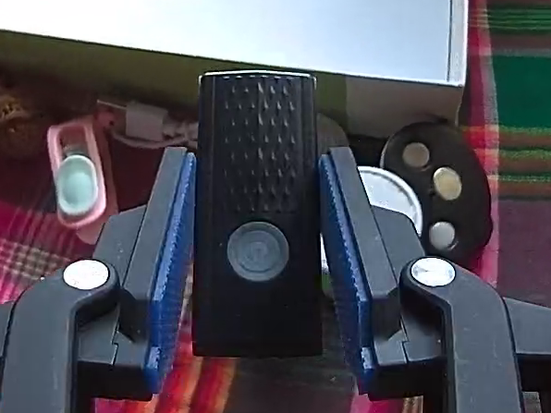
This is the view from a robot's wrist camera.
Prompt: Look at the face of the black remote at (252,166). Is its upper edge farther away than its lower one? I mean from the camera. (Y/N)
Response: Y

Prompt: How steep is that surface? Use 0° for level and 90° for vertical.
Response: 17 degrees.

